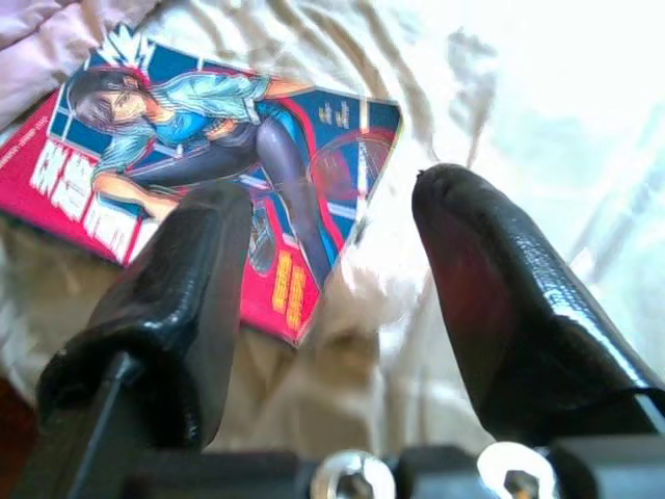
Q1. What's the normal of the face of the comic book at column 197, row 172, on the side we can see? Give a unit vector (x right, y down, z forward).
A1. (0.00, -0.46, -0.89)

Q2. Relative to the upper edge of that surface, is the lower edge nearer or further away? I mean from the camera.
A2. Nearer.

